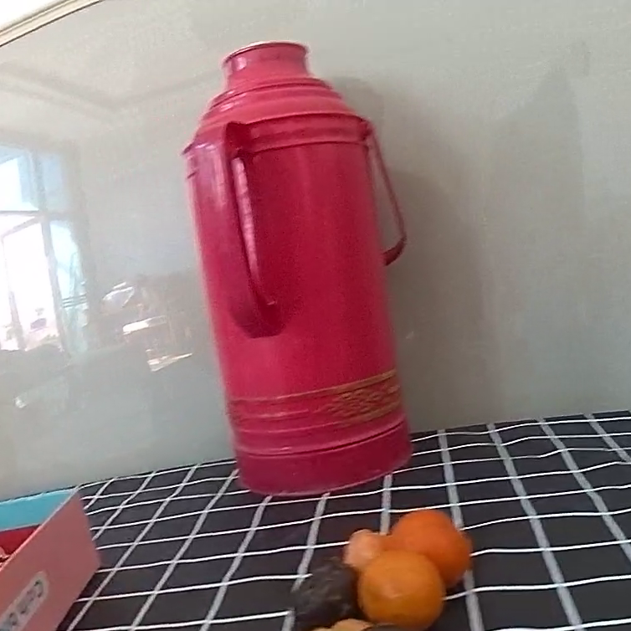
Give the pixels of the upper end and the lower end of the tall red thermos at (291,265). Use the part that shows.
(276,41) and (316,494)
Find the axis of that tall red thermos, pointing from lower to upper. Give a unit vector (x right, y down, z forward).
x=-0.10, y=-0.99, z=-0.10
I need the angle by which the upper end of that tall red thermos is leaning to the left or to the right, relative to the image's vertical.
to the left by 5 deg
